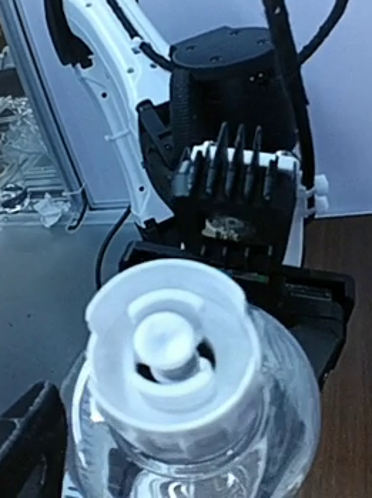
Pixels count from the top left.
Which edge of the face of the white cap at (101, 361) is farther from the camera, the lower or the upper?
the upper edge
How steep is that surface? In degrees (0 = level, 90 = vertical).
28 deg
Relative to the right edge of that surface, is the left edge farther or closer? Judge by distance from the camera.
farther
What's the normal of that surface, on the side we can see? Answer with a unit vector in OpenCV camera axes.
x=-0.12, y=-0.36, z=-0.93
